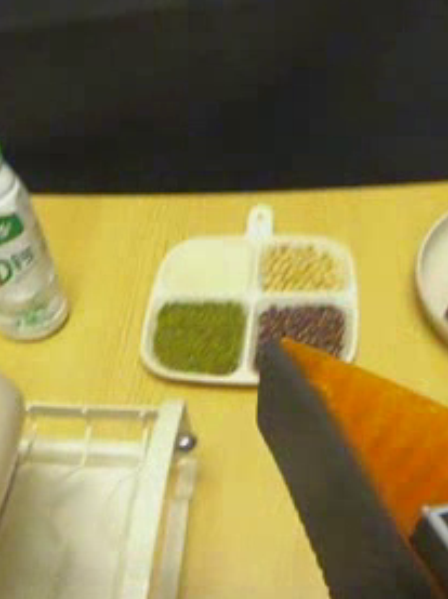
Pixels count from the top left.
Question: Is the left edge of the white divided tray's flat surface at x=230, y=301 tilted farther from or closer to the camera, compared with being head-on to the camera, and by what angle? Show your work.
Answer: Normal (right, down, forward): [-0.04, -0.64, -0.76]
Result: farther by 3°

